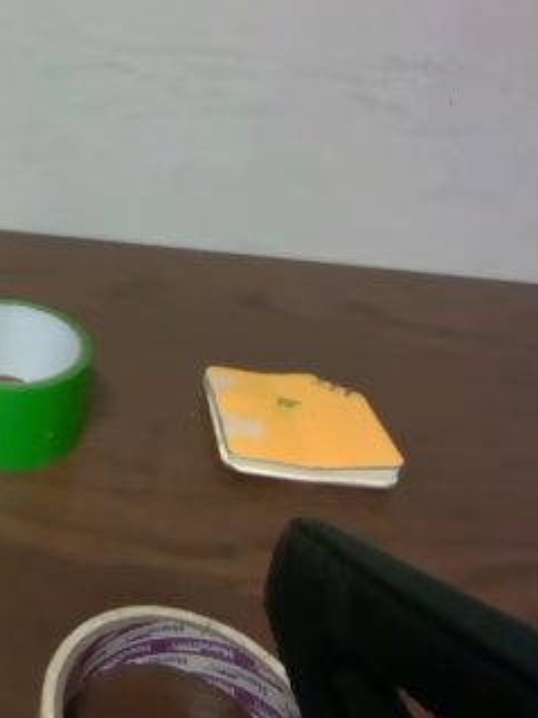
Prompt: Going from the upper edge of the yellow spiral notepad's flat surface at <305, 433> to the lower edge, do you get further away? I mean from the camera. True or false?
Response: False.

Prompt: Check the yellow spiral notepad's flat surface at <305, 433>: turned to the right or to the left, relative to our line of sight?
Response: Right.

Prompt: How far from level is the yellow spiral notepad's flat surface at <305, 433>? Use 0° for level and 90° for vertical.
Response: 2°.

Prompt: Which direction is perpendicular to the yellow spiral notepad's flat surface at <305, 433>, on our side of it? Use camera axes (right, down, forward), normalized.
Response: (0.20, -0.83, -0.52)

